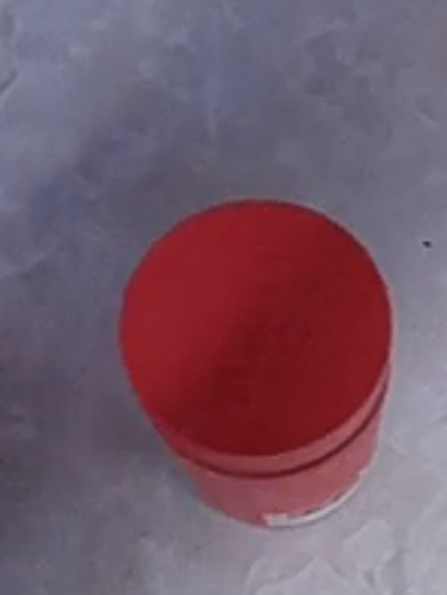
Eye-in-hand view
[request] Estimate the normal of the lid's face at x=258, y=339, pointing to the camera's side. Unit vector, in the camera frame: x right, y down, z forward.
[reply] [-0.07, -0.30, -0.95]
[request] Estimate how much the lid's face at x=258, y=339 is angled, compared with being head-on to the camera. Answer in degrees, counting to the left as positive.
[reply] 2
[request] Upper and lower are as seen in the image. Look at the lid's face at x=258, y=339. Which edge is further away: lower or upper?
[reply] the upper edge
